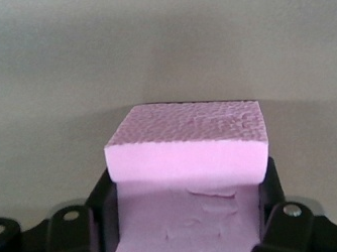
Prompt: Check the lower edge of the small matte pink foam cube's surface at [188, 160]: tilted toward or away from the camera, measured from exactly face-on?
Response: Away.

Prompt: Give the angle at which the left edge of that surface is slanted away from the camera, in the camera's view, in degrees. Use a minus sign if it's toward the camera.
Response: 6

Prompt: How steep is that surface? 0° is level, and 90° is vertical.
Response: 6°.

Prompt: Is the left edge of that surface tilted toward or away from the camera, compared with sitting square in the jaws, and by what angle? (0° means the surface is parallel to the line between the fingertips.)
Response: 2° away.

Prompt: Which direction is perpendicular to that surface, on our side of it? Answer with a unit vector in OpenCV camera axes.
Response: x=-0.15, y=0.24, z=-0.96

